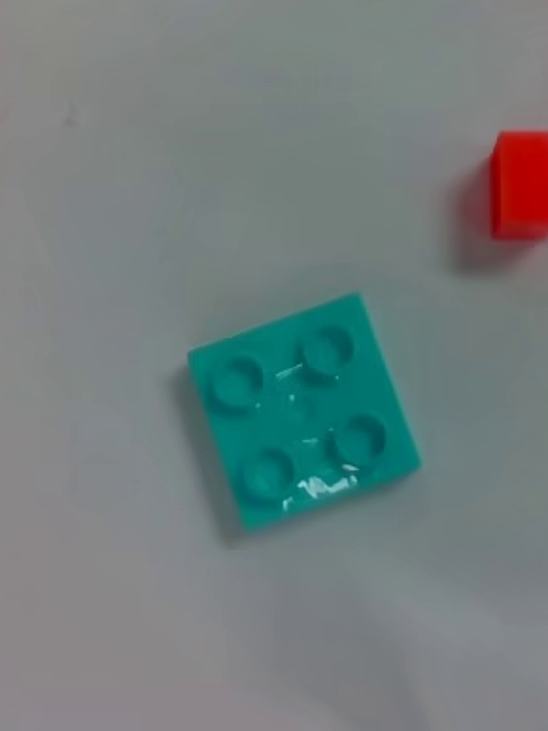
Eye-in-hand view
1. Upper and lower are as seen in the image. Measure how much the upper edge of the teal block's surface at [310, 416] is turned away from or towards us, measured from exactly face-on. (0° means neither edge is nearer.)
0 degrees
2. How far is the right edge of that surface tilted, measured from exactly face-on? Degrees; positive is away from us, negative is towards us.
-3
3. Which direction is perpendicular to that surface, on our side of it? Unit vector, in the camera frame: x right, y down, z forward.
(-0.08, -0.04, -1.00)
